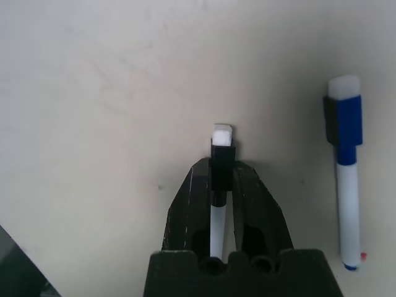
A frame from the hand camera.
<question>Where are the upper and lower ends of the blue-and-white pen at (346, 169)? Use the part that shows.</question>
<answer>(341, 76) and (351, 270)</answer>
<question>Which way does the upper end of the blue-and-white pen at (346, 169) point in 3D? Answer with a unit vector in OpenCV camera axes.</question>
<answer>(-0.28, -0.88, -0.39)</answer>
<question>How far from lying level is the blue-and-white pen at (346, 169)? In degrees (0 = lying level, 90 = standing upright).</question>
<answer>4°</answer>
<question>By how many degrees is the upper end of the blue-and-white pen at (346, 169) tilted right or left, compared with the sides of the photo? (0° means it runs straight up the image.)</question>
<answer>left by 3°</answer>
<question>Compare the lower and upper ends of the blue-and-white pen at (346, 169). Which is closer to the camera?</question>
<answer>upper</answer>
